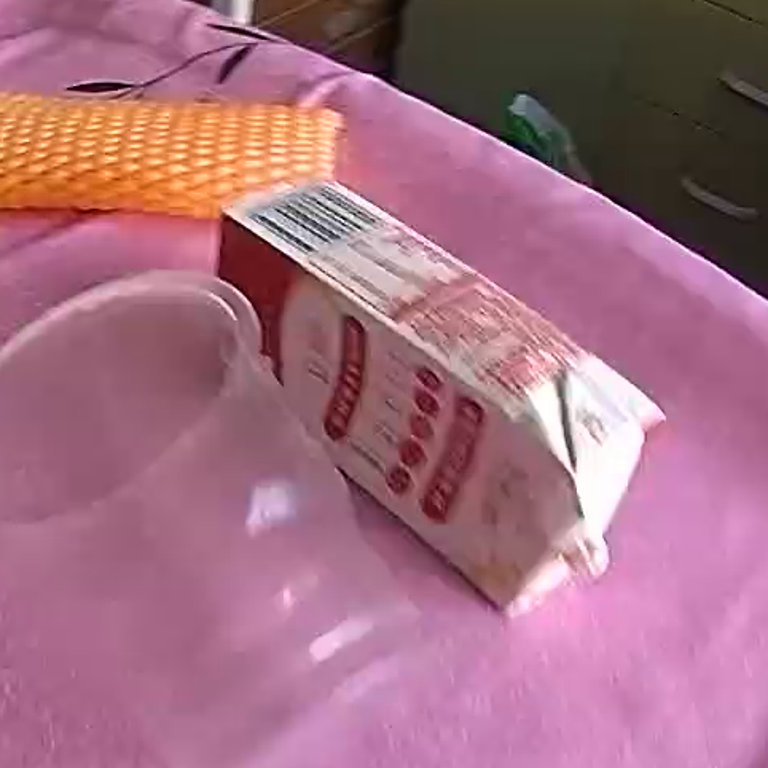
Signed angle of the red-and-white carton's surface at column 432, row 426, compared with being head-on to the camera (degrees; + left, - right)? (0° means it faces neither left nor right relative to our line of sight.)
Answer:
43
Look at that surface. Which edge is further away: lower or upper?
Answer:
Lower.
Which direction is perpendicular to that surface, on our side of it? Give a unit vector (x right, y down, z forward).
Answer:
x=-0.66, y=0.36, z=-0.66
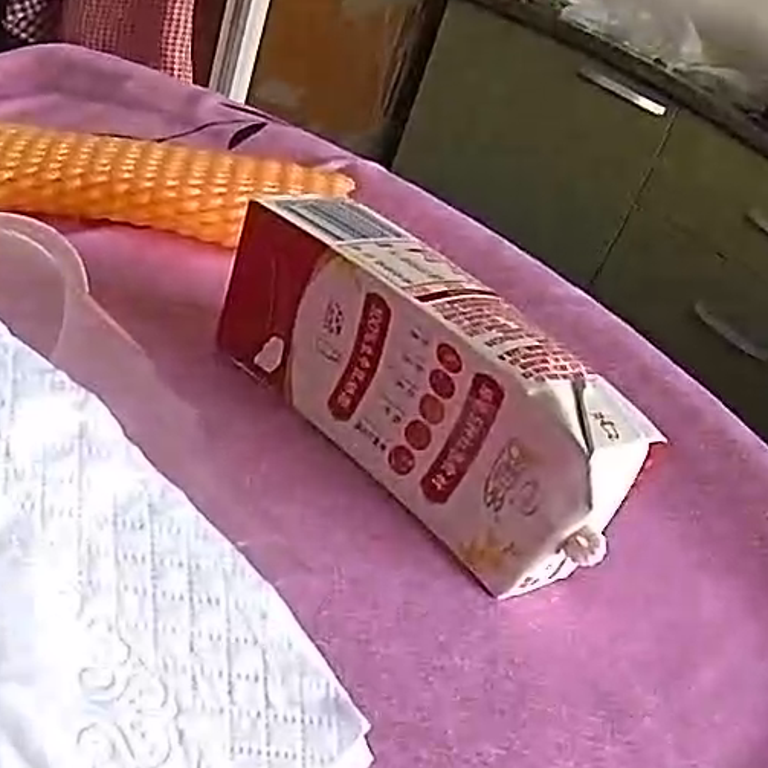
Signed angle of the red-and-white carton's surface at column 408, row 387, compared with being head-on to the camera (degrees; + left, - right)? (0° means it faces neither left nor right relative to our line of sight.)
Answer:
39
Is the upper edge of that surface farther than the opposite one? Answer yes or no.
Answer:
No.
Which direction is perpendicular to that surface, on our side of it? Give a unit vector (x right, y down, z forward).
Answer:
x=-0.63, y=0.13, z=-0.76
